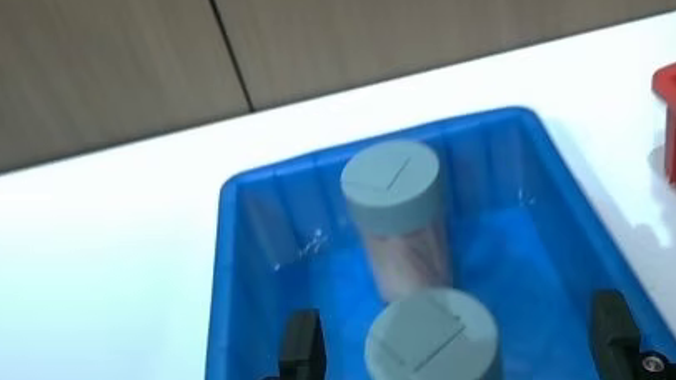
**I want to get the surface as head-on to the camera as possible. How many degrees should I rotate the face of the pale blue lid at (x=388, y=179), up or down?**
Turn it down by 47°.

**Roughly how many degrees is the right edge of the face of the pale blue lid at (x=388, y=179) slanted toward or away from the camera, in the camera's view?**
Toward by 13°.

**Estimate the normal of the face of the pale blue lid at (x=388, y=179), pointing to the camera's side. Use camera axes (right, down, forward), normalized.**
(-0.20, -0.71, -0.67)

